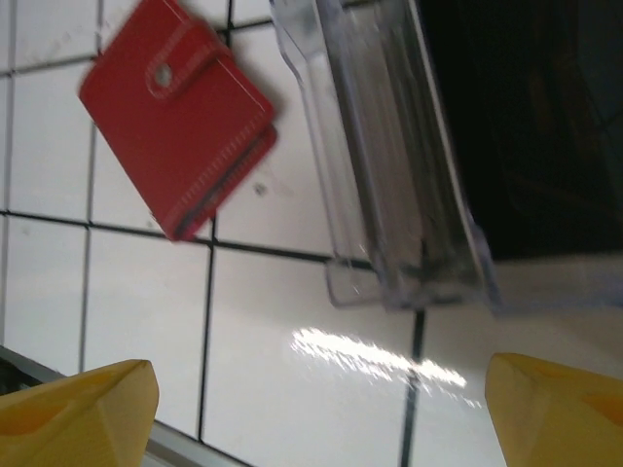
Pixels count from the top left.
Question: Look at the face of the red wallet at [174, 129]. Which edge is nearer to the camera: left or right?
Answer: Right.

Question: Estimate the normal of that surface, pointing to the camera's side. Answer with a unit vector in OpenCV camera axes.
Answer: x=-0.41, y=-0.02, z=-0.91

